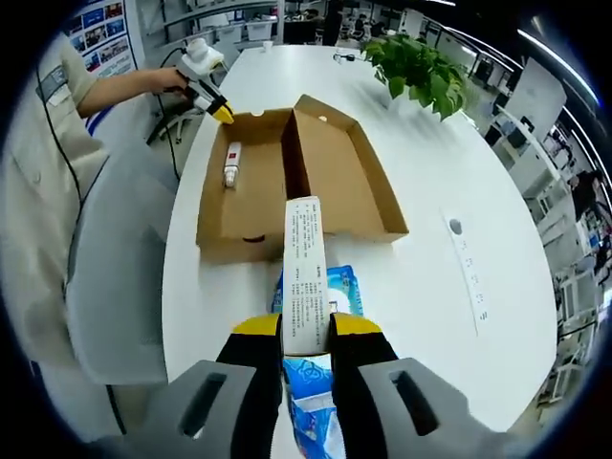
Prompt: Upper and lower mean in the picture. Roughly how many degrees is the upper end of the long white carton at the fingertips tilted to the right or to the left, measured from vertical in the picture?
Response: 0°

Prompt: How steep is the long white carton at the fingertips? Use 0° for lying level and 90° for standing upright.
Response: 4°

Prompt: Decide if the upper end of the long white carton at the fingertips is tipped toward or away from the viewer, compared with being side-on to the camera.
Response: Away

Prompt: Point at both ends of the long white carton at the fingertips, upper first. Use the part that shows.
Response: (304, 197) and (304, 355)

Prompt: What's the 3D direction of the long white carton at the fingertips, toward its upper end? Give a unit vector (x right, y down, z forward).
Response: (0.00, -0.85, 0.52)

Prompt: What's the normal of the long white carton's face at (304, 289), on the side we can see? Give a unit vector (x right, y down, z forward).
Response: (-0.08, -0.52, -0.85)

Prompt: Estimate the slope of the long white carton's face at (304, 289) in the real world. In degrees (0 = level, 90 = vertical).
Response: 9°

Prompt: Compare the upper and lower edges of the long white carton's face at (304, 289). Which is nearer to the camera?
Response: Lower

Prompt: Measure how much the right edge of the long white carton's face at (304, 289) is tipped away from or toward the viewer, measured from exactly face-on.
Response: 5° toward

